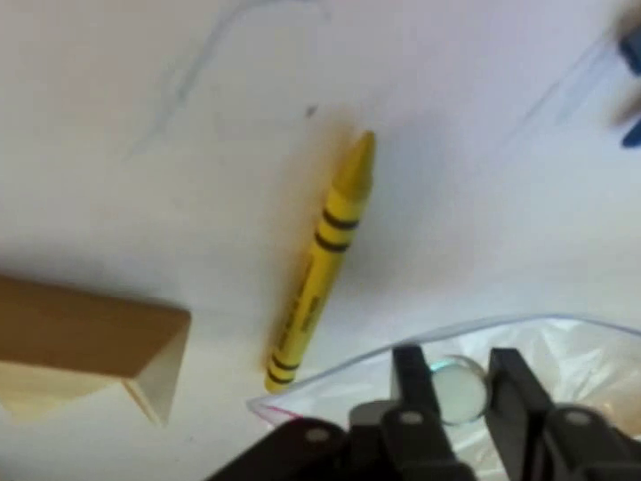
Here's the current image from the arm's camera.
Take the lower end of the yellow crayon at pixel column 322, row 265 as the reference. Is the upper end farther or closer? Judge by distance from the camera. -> Closer
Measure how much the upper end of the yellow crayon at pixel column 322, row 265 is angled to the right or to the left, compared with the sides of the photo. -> 21 deg to the right
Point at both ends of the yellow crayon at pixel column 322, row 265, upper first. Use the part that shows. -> column 372, row 132 and column 274, row 393
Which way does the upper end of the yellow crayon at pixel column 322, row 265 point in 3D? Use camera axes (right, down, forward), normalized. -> [0.26, -0.71, -0.65]
